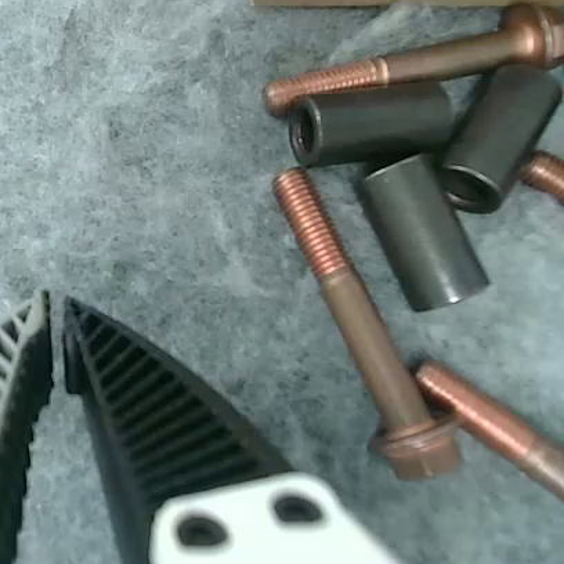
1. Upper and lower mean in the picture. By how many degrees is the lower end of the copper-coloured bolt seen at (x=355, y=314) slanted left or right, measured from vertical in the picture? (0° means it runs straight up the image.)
right by 26 deg
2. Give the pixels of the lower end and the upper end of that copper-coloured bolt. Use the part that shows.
(x=434, y=476) and (x=285, y=172)
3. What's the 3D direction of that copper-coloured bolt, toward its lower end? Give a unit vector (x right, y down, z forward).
(0.40, 0.91, -0.12)
